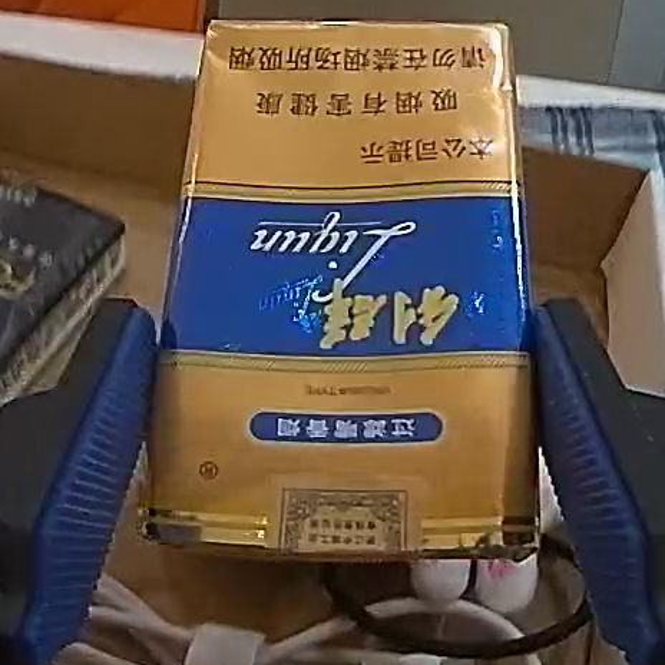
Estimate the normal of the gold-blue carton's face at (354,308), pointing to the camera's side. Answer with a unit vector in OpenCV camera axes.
x=-0.11, y=-0.32, z=-0.94
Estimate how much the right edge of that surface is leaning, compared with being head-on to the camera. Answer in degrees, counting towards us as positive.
6
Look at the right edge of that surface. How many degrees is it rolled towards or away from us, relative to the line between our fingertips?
6° towards
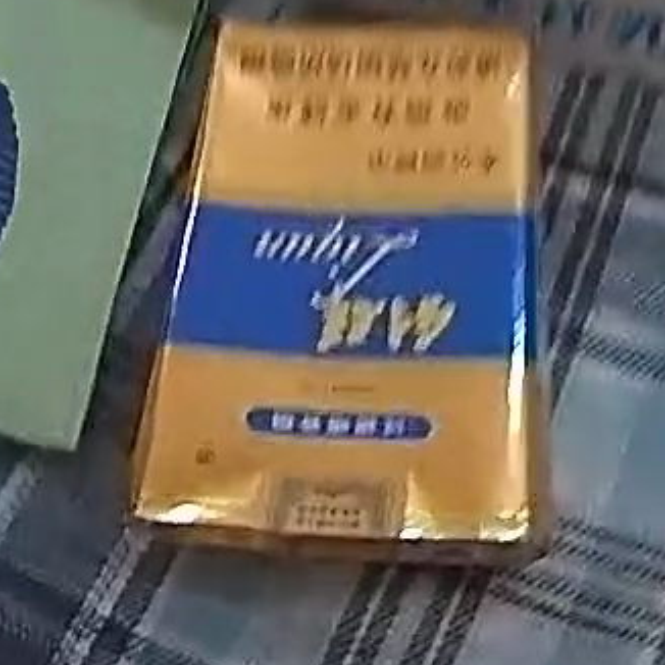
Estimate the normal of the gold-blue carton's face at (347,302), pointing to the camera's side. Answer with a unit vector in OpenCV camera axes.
x=-0.12, y=-0.36, z=-0.92
